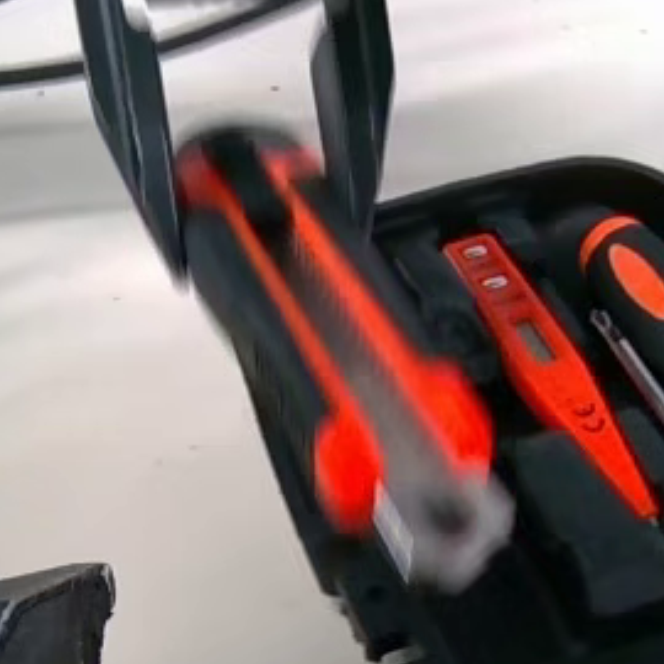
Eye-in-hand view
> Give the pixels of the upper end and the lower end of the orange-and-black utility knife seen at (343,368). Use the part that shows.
(201,136) and (473,581)
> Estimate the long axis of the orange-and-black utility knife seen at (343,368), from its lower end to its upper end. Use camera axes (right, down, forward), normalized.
x=-0.36, y=-0.57, z=0.73
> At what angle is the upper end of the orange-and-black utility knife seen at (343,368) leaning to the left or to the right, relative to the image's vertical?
to the left by 31°
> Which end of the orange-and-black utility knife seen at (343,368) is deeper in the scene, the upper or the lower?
the upper end
